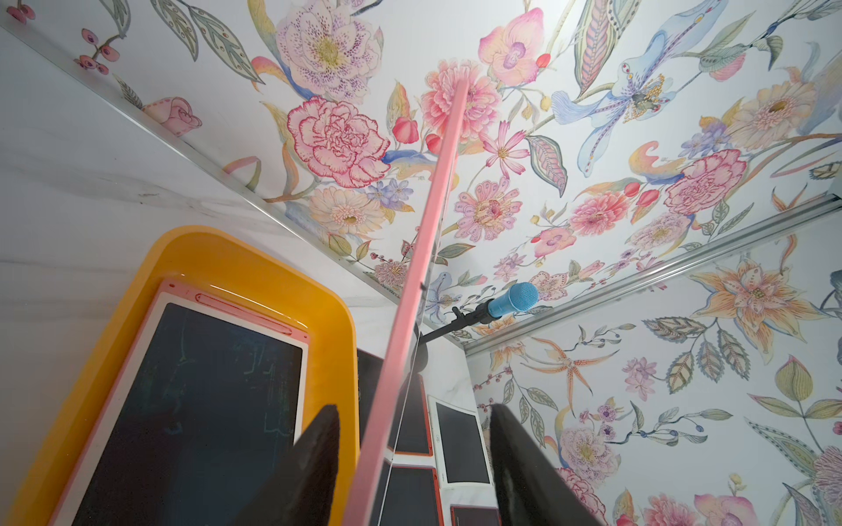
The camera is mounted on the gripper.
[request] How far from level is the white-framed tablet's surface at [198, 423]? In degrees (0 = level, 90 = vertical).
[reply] 1 deg
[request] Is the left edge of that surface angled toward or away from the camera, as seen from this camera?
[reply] toward the camera
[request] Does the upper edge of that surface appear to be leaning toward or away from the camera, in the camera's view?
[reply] away from the camera
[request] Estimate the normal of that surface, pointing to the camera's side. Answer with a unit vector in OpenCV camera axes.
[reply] (0.84, -0.43, -0.33)
